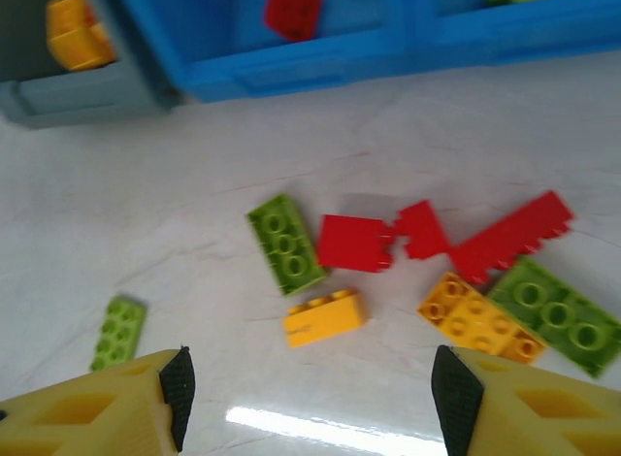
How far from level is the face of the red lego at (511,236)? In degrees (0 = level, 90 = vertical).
1 degree

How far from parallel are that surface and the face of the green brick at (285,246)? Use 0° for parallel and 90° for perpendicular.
4 degrees

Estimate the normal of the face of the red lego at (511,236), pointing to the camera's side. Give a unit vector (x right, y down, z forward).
(-0.29, -0.09, -0.95)

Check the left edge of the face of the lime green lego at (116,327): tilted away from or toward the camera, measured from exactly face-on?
away

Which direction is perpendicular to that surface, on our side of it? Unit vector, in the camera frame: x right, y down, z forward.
(-0.26, -0.09, -0.96)

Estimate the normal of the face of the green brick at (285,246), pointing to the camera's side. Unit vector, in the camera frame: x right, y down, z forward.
(-0.33, -0.05, -0.94)

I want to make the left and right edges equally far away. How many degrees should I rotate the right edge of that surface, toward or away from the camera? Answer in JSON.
{"turn": "away", "degrees": 23}

